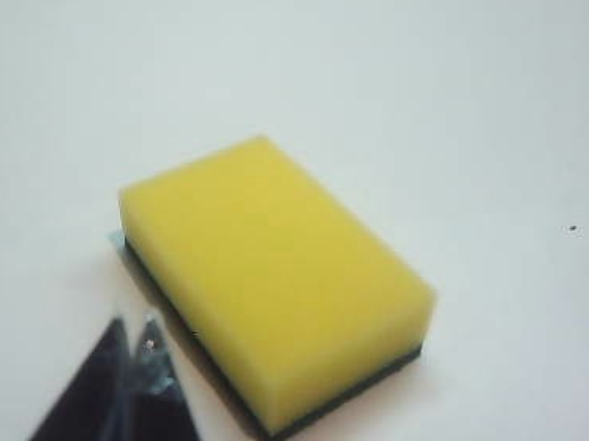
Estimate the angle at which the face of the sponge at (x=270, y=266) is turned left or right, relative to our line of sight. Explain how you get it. Normal (right, down, forward): [0.09, -0.70, -0.70]
Result: 5° right
